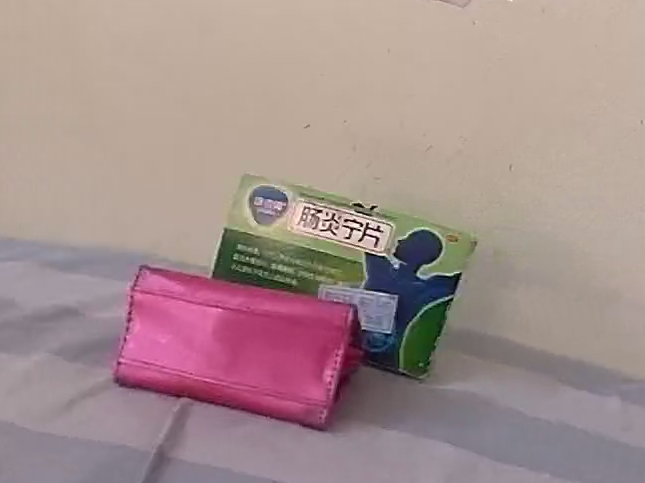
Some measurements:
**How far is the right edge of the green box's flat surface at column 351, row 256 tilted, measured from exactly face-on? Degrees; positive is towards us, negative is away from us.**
7

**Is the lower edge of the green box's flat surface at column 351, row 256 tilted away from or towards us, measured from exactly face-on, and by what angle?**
2° towards

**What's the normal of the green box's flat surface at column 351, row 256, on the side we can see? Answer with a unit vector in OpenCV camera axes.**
x=-0.16, y=-0.05, z=-0.99

